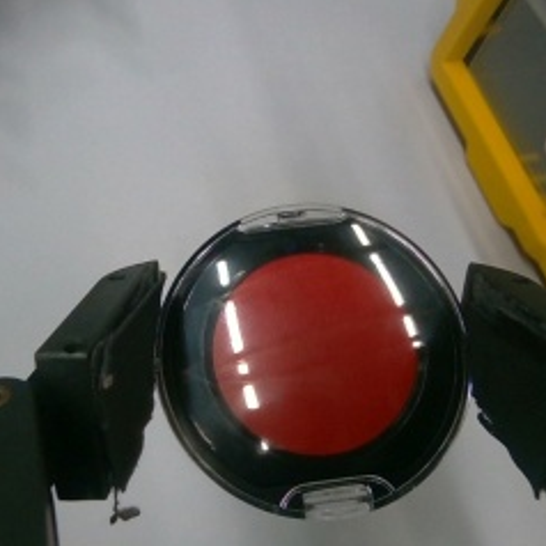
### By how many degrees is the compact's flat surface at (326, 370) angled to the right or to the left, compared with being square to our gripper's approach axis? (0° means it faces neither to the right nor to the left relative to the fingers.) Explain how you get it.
Normal (right, down, forward): [0.03, -0.35, -0.94]
Fingers: [-0.03, -0.31, 0.95]
Result: 0°

